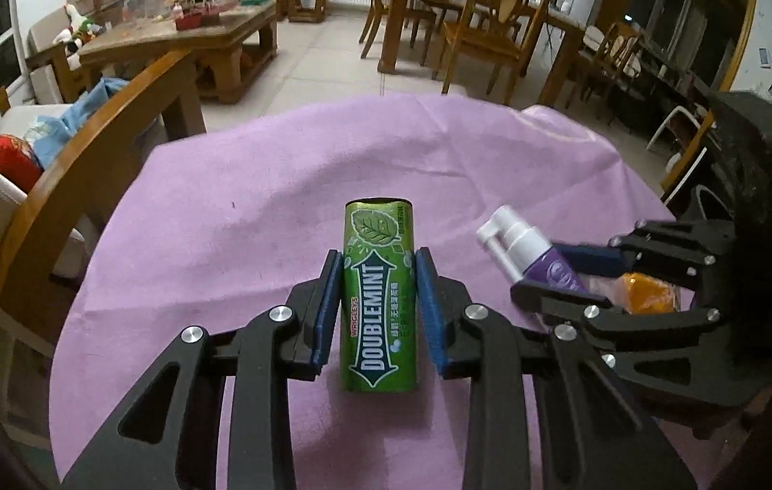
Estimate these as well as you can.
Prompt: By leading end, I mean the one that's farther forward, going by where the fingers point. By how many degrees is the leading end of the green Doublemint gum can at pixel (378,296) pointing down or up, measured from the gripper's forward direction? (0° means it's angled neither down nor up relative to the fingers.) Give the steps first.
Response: Ends: upper (380,198); lower (377,392)
Axis, lower to upper (right, down, forward): [0.01, -0.97, 0.22]
Fingers: [-0.03, -0.45, 0.89]
Result: 51° up.

